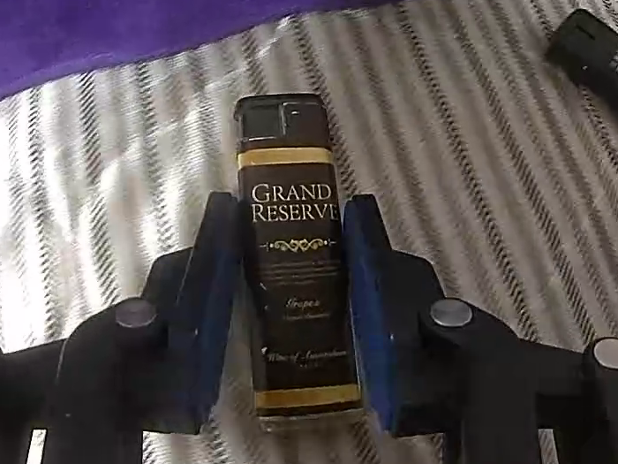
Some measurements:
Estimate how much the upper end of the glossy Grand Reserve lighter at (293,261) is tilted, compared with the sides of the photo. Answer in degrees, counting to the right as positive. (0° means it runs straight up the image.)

-4

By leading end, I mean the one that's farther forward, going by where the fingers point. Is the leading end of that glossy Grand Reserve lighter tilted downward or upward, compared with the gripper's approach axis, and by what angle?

45 deg up.

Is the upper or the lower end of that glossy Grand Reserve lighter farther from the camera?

Upper.

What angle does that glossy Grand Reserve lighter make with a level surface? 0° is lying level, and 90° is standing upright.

1 deg.

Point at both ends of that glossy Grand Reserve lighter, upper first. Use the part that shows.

(282,94) and (303,425)

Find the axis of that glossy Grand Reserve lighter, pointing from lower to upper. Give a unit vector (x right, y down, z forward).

(-0.07, -0.98, 0.21)

